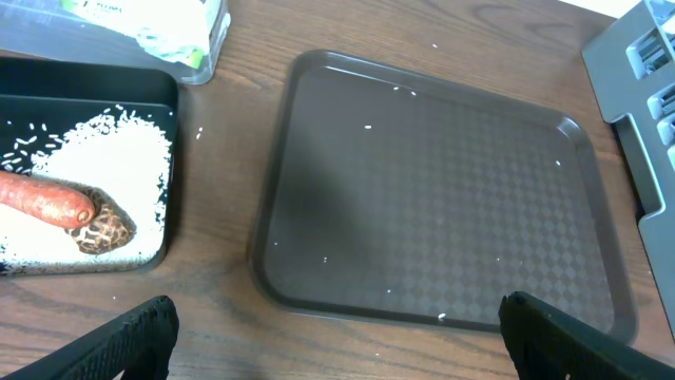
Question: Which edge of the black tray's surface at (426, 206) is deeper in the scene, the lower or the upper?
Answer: Upper

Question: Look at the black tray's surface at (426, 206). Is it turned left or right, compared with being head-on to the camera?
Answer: Right

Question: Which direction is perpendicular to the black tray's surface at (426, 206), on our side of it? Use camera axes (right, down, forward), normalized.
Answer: x=0.22, y=-0.39, z=-0.89

